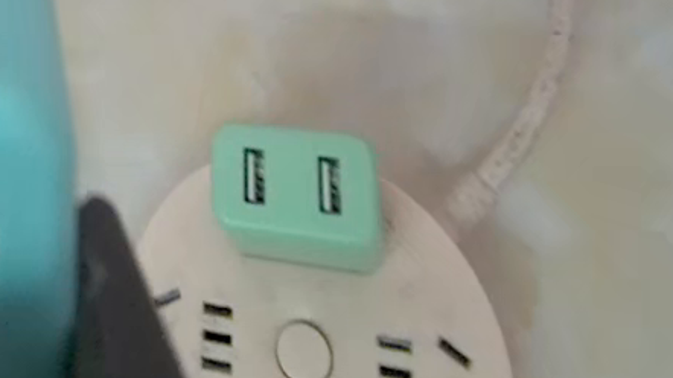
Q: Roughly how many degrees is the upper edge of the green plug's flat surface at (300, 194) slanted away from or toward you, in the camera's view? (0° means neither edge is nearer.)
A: 10 degrees away
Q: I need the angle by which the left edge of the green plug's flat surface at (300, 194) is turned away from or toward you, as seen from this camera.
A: 3 degrees away
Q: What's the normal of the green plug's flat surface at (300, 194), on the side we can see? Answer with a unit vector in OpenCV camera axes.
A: [-0.02, -0.17, -0.98]
